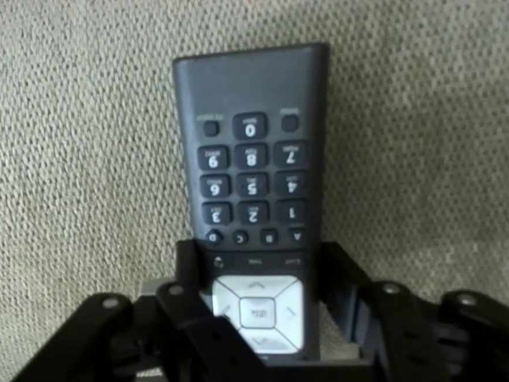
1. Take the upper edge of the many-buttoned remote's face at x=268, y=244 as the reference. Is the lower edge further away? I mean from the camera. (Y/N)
Y
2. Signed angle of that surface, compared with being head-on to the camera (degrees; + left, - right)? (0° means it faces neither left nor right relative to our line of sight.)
-1
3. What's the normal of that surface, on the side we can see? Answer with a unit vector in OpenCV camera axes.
[-0.01, 0.28, -0.96]
